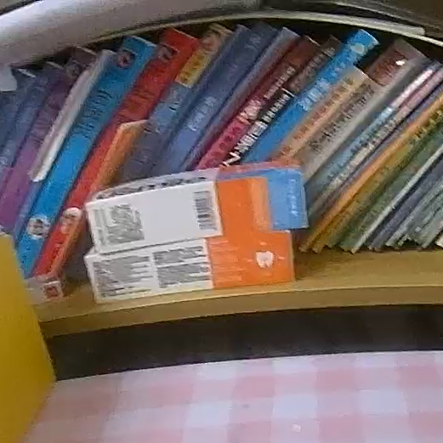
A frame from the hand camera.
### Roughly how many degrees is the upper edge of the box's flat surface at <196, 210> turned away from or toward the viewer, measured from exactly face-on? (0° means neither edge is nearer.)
15 degrees toward.

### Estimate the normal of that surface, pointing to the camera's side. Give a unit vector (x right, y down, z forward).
x=-0.09, y=0.27, z=-0.96

